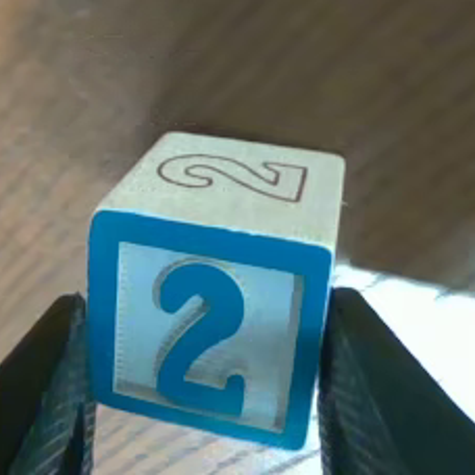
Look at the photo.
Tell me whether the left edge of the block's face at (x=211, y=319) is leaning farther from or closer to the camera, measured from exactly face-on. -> farther from the camera
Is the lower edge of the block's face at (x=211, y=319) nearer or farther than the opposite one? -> farther
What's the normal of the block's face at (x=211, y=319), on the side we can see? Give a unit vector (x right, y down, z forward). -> (-0.25, 0.38, -0.89)
